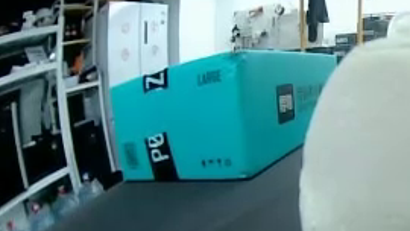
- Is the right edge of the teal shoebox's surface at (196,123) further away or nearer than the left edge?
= Nearer
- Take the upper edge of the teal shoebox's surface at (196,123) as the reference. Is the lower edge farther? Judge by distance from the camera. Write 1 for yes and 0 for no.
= 1
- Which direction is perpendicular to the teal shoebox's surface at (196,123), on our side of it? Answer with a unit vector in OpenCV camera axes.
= (-0.62, 0.18, -0.77)
